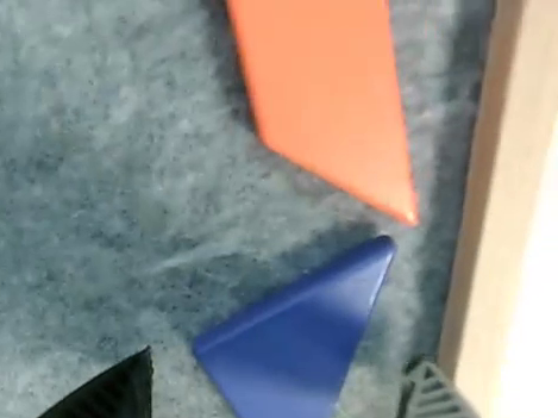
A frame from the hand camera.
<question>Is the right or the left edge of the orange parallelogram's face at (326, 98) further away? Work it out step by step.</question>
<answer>Normal (right, down, forward): x=0.14, y=0.24, z=-0.96
Result: Right.</answer>
